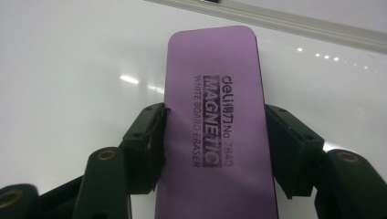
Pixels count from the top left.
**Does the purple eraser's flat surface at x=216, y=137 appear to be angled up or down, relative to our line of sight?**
Up

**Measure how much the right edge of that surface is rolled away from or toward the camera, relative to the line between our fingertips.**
Toward the camera by 9 deg

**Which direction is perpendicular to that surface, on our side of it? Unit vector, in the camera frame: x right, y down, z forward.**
[-0.14, -0.31, -0.94]

